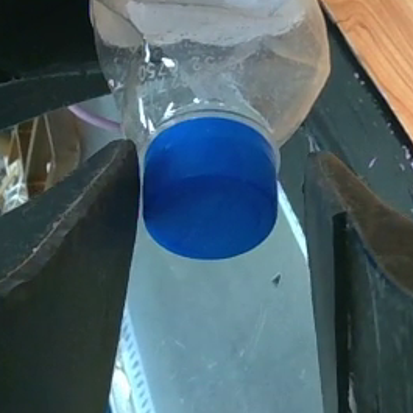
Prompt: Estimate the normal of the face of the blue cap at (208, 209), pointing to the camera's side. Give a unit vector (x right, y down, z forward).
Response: [-0.03, 0.65, -0.76]

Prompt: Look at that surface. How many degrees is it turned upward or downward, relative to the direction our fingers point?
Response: Up by 21 deg

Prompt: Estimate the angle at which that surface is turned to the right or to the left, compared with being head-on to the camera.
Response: Left by 2 deg

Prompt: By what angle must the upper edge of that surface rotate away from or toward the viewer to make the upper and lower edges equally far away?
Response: Turn it away from the viewer by 41 deg

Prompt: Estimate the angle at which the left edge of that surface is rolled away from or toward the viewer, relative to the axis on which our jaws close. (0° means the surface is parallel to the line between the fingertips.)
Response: Toward by 2 deg

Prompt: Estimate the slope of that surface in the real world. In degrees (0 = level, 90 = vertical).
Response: 66 deg

